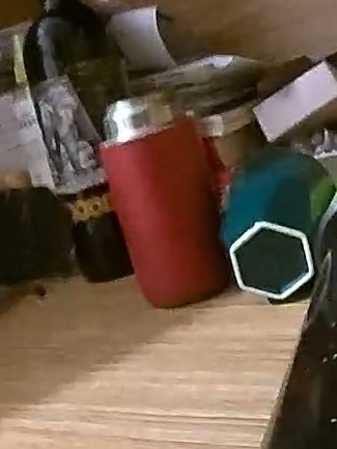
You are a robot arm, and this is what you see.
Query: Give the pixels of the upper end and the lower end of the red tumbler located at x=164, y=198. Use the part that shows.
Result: x=137, y=95 and x=195, y=301
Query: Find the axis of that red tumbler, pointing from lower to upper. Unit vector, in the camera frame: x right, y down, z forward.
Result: [-0.30, -0.94, -0.16]
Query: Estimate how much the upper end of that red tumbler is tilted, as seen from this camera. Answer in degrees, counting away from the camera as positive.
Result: -7
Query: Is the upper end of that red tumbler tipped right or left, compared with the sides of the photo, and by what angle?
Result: left by 16 deg
